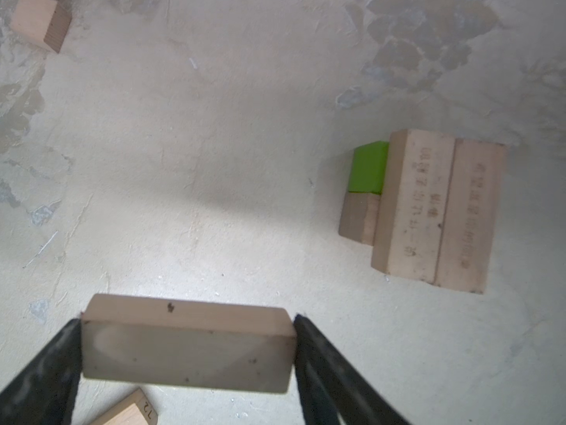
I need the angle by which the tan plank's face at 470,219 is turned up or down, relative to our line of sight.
6° down
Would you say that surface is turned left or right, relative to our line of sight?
right
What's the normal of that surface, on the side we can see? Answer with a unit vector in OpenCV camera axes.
(0.25, 0.08, -0.97)
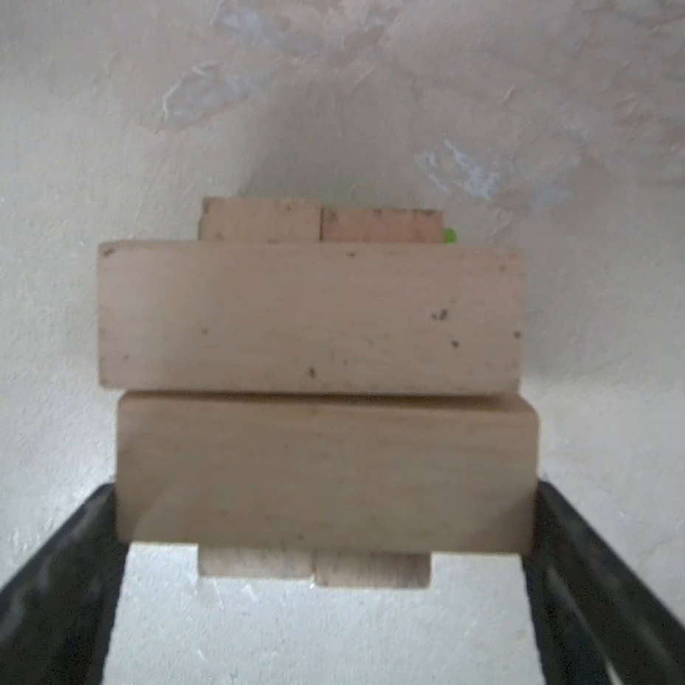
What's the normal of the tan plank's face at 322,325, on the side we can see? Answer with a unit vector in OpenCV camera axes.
(0.03, 0.23, -0.97)
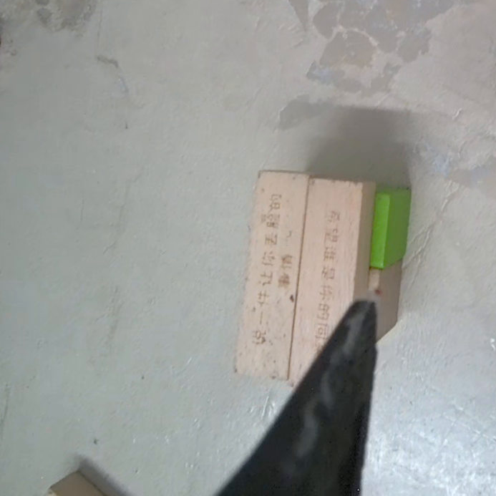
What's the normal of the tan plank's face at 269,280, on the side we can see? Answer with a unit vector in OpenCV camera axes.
(-0.58, 0.10, -0.81)
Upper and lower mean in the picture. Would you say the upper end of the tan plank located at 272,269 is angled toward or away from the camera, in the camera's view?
toward
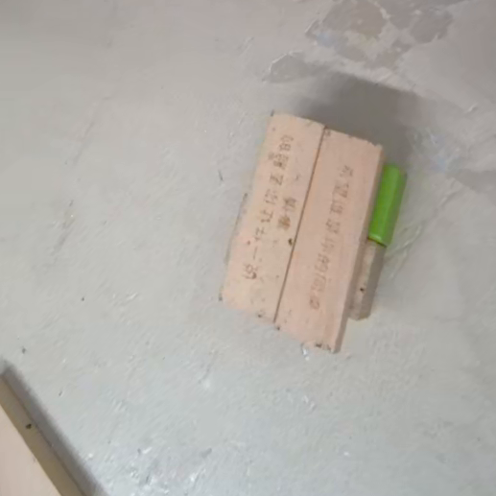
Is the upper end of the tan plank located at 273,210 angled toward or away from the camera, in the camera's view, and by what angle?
0°
